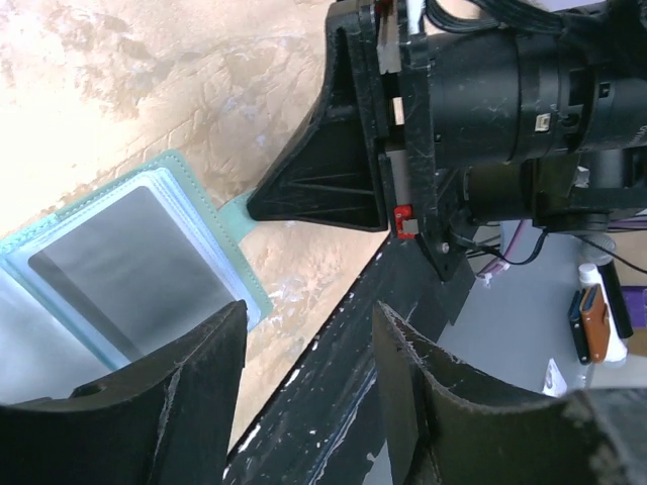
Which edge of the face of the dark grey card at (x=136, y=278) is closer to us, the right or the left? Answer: left
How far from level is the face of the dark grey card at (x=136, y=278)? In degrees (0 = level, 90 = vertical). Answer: 3°
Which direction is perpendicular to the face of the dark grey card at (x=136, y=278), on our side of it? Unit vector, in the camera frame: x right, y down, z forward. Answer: [0.66, 0.04, -0.75]
